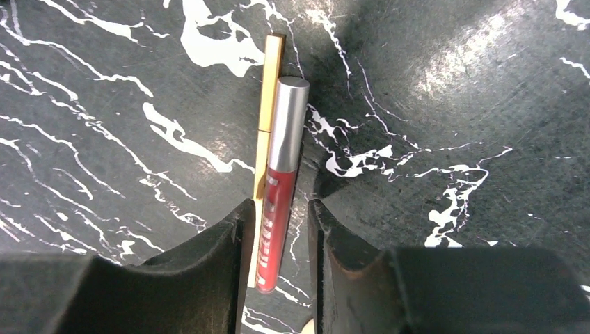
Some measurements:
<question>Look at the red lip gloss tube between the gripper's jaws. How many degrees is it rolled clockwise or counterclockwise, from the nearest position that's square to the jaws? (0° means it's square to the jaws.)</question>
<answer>8° CW</answer>
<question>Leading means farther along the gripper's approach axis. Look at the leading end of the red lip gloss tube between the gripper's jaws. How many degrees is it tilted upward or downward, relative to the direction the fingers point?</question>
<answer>72° up</answer>
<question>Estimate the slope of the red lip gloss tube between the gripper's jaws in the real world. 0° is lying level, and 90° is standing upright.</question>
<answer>2°</answer>
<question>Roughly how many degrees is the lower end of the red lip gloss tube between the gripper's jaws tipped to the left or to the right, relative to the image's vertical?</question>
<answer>8° left</answer>
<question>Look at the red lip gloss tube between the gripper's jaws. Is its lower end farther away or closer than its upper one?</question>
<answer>farther away</answer>
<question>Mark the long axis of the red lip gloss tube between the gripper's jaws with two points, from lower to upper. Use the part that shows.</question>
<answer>265,292 and 294,77</answer>
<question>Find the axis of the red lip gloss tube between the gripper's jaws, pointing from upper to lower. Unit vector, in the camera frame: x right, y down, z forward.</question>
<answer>(-0.14, 0.85, 0.51)</answer>
